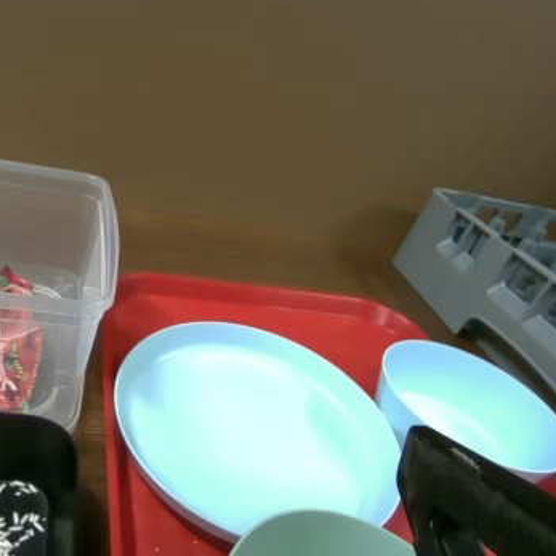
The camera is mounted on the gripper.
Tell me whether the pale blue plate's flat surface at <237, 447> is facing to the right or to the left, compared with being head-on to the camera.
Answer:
right
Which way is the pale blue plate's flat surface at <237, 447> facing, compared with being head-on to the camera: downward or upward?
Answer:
up
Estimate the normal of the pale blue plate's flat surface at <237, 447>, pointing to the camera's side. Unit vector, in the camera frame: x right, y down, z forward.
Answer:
x=0.31, y=-0.83, z=-0.46
